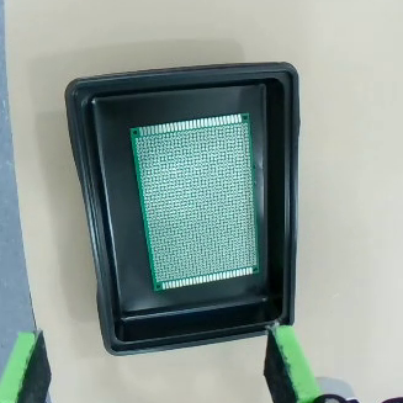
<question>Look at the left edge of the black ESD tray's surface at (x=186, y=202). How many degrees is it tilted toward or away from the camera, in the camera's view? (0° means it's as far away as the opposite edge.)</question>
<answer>Toward by 9 deg.</answer>
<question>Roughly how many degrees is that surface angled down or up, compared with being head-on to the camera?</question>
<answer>Down by 18 deg.</answer>
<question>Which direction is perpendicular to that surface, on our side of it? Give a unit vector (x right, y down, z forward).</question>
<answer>(0.19, 0.31, -0.93)</answer>
